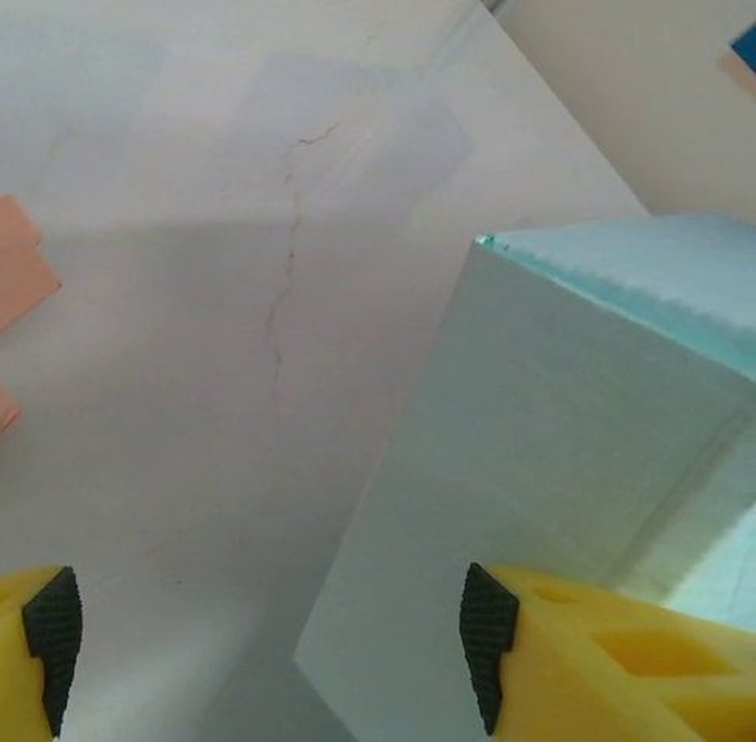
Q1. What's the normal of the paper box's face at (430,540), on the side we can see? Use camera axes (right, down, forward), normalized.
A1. [-0.57, 0.21, -0.79]

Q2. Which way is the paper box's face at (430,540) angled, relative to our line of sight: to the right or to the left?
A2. Left

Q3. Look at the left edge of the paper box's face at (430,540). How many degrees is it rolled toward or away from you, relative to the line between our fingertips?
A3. Away by 44°

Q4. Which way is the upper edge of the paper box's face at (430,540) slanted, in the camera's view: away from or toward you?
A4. Toward

